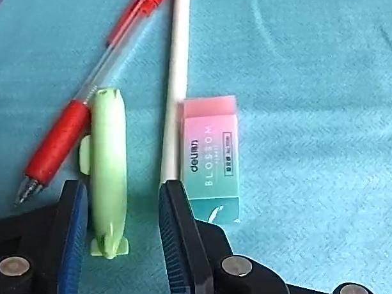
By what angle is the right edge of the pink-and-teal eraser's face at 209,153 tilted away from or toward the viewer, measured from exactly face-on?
toward by 5°
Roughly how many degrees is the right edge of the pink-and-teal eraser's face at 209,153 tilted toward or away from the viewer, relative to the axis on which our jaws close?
toward by 15°
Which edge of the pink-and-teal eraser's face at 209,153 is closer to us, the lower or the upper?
lower
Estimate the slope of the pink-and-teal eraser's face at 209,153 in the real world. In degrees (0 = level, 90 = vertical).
2°
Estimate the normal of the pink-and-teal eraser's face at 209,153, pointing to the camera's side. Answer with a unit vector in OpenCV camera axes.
(-0.10, -0.47, -0.88)
